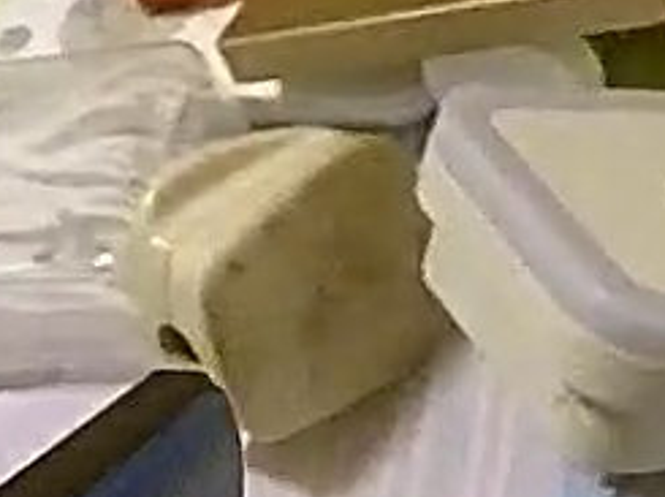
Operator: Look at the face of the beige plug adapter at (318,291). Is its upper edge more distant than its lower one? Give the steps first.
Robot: Normal (right, down, forward): x=0.61, y=0.19, z=-0.77
Result: nope
